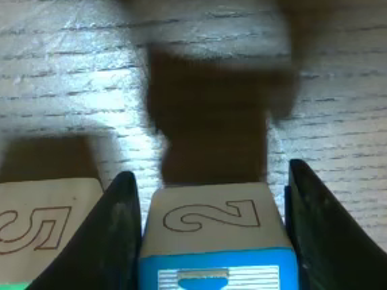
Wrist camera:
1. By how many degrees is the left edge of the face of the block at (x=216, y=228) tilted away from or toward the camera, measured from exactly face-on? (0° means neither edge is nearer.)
3° away from the camera
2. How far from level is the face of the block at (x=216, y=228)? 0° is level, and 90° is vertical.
80°
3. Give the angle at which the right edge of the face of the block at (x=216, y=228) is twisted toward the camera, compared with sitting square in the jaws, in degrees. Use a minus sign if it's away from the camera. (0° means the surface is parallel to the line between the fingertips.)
3
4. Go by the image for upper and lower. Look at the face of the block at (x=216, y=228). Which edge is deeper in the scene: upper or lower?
The upper edge
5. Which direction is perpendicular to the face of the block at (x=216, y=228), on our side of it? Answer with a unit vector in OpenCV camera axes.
x=-0.06, y=-0.87, z=-0.49
